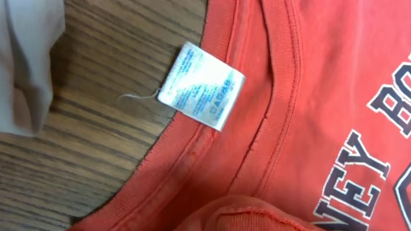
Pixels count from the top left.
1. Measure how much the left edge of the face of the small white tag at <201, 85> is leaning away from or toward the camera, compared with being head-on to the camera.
6 degrees toward the camera
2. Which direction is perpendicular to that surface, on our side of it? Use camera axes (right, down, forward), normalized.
(0.11, 0.04, -0.99)
